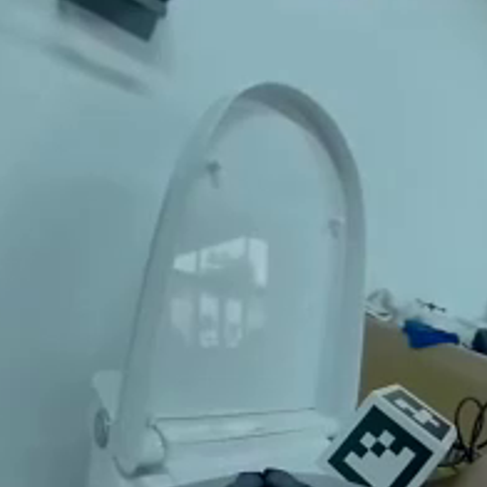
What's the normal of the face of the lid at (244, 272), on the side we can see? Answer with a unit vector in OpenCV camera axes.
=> x=0.62, y=-0.03, z=-0.79
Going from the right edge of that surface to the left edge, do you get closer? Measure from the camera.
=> yes
